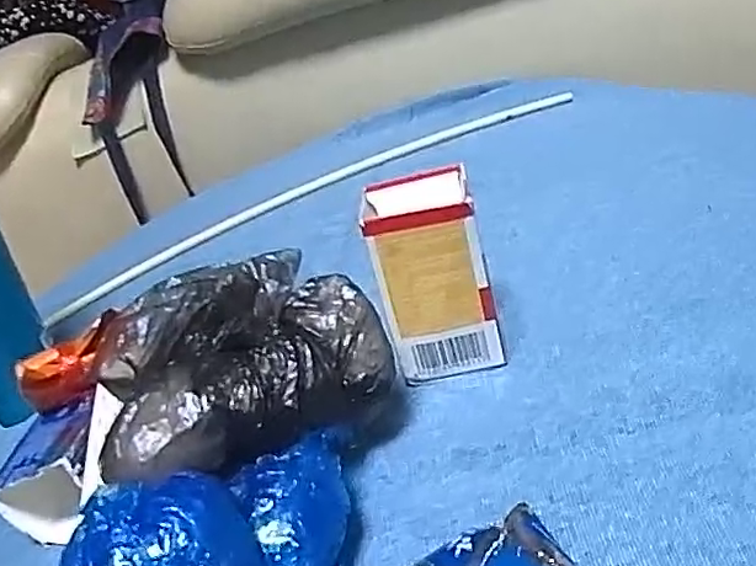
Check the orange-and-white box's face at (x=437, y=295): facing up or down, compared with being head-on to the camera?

down

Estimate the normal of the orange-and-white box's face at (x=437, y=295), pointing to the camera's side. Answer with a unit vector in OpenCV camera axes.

(-0.10, 0.45, -0.89)

